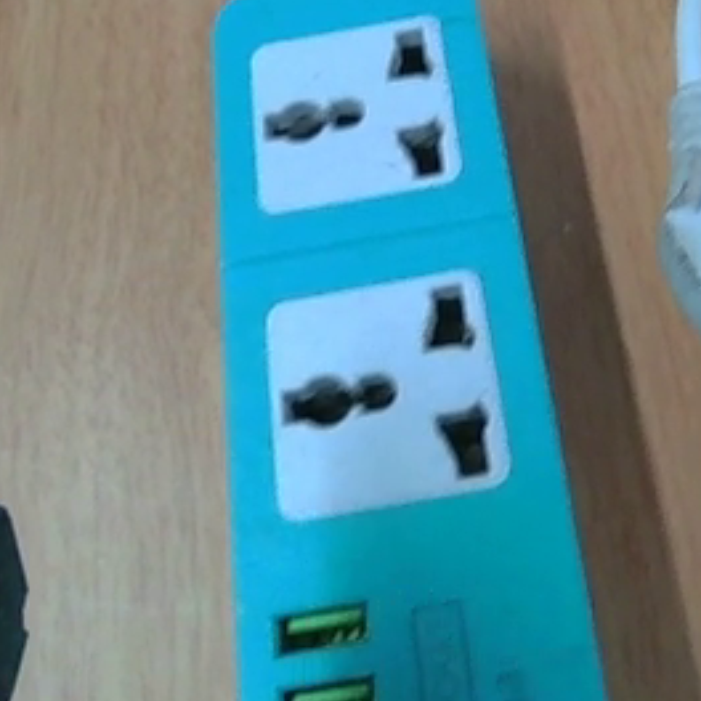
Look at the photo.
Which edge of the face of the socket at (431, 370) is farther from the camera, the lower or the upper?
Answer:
upper
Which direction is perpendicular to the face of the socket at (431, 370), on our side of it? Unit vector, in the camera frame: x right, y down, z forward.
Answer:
(-0.18, -0.32, -0.93)
